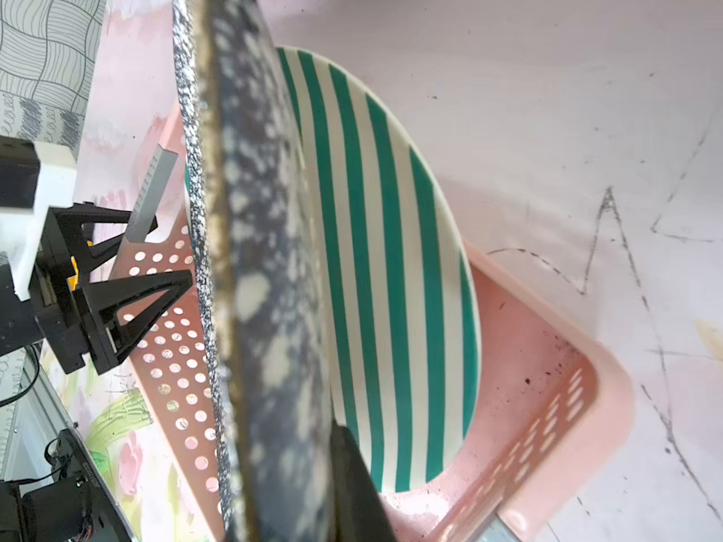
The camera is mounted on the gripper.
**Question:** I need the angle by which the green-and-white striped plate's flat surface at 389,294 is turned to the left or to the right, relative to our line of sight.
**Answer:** left by 41 degrees

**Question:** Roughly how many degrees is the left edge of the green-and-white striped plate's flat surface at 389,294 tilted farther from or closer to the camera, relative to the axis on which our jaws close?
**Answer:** farther by 49 degrees

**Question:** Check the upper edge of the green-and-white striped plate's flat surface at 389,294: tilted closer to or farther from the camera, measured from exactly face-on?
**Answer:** closer

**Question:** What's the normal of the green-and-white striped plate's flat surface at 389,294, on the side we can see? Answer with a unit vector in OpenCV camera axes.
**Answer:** x=-0.66, y=0.33, z=-0.68

